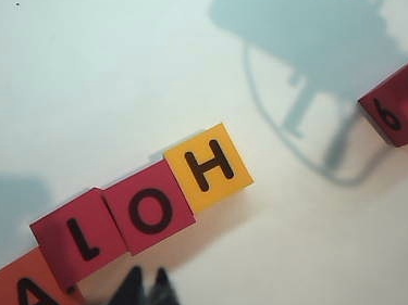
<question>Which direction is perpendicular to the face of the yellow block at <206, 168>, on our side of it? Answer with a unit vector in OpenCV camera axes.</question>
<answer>(0.04, -0.13, -0.99)</answer>
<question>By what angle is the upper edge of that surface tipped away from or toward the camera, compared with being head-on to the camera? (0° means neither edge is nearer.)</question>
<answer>away from the camera by 6°</answer>
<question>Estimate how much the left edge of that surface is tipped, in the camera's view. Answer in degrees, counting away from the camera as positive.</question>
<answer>-2</answer>
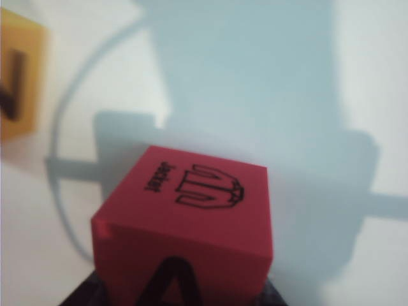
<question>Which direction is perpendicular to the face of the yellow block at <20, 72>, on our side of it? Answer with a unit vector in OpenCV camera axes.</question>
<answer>(0.86, 0.43, -0.27)</answer>
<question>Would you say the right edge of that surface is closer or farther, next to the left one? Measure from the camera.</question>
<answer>farther</answer>
